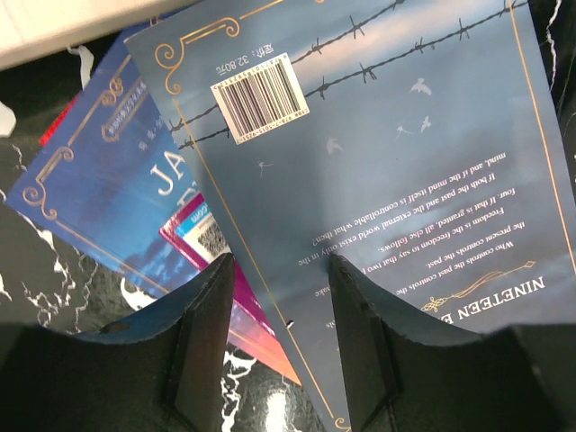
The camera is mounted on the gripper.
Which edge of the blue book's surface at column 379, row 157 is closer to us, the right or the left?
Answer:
the left edge
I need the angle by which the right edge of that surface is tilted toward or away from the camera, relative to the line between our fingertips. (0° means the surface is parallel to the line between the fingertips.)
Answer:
5° away from the camera
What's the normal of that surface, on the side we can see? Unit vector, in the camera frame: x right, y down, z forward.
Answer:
x=0.08, y=0.24, z=-0.97
